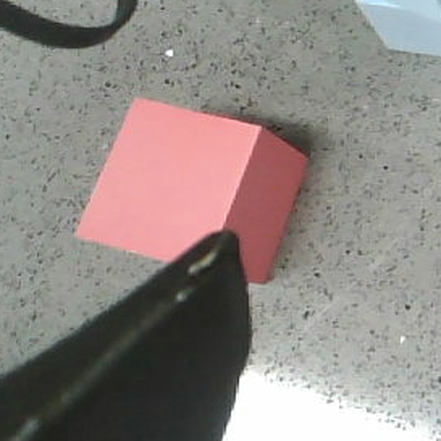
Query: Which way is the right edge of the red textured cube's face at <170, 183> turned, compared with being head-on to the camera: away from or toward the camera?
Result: Toward
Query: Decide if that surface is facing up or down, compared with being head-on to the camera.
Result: Up
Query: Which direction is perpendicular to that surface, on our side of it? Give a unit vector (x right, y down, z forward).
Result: [-0.42, -0.16, -0.89]
